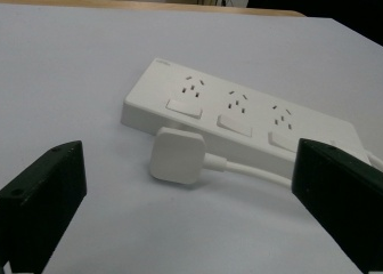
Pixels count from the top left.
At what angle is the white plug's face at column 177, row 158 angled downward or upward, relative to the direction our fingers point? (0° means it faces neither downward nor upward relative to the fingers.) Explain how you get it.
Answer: Normal (right, down, forward): [0.09, 0.32, -0.94]
Fingers: [-0.11, -0.30, 0.95]
Result: down by 1 degree
